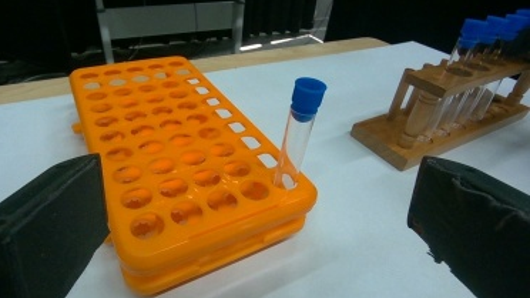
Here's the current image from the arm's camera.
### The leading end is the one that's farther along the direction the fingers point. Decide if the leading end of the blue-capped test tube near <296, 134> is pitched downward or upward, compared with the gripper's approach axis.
downward

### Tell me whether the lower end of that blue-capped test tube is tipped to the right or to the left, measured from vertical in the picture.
to the left

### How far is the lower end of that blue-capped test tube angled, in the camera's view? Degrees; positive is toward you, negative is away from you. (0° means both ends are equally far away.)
-37

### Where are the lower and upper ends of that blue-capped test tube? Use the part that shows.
<282, 188> and <311, 78>

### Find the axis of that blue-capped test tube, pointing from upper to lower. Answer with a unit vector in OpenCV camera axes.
[-0.14, 0.76, 0.64]

